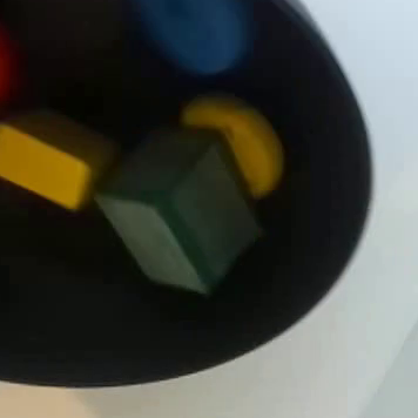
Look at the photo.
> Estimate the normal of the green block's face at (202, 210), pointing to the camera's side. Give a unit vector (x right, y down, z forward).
(0.69, 0.18, -0.70)
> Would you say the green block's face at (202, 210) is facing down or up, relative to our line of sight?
Down.
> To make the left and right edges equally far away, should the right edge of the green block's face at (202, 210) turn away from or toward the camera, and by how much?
Turn it toward the camera by 45°.
